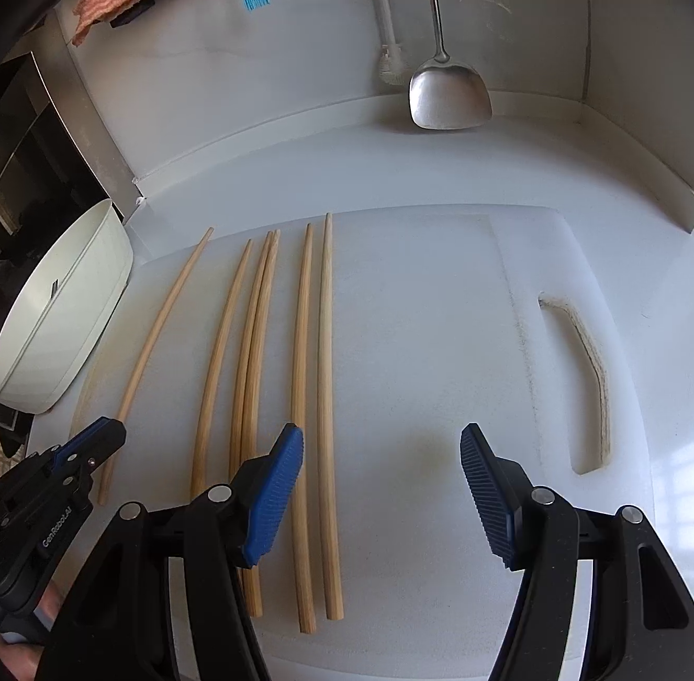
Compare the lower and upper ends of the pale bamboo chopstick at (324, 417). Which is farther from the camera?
Upper
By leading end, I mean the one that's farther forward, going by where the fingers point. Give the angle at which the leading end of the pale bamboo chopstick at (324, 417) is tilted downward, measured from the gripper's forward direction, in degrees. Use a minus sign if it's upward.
-45
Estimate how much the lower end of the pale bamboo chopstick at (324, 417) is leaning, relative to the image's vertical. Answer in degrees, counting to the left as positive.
-1
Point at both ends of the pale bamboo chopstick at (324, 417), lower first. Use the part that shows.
(336, 619) and (329, 212)
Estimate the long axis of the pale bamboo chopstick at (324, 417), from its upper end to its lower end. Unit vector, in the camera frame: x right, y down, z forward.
[0.03, 0.83, -0.56]
